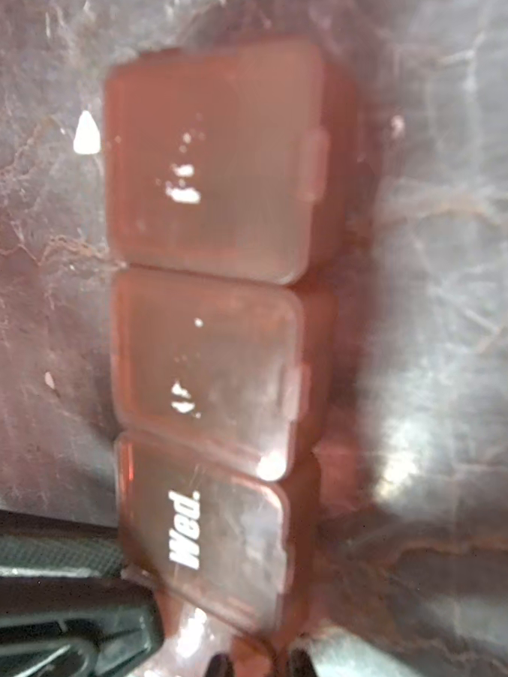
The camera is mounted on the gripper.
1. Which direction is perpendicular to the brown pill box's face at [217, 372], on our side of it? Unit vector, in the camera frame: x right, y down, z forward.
x=-0.54, y=0.17, z=-0.83
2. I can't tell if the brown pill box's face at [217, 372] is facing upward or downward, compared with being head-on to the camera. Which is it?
Down
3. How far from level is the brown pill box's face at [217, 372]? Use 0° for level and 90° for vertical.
2 deg
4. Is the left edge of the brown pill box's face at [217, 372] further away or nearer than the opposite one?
Further away
